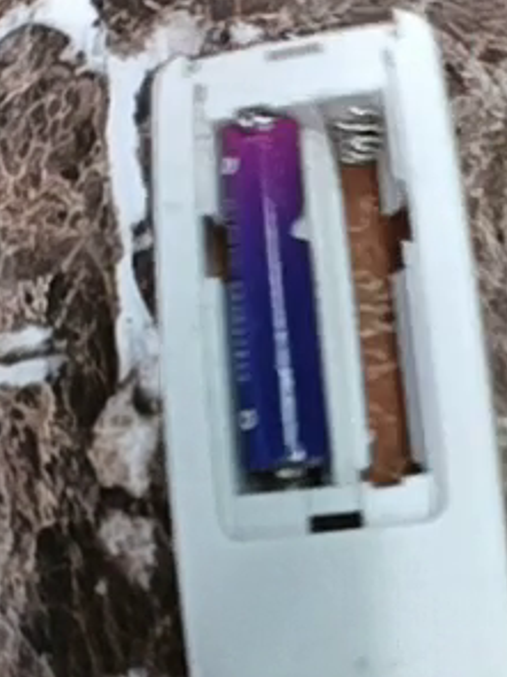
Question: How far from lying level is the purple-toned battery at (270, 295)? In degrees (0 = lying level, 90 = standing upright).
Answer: 1 deg

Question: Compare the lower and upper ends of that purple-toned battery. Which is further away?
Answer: upper

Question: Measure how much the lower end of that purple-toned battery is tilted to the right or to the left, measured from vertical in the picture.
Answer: 5 deg right

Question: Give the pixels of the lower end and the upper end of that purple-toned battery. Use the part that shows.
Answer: (288, 478) and (255, 112)

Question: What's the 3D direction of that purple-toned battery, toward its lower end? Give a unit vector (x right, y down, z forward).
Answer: (0.09, 0.95, -0.29)

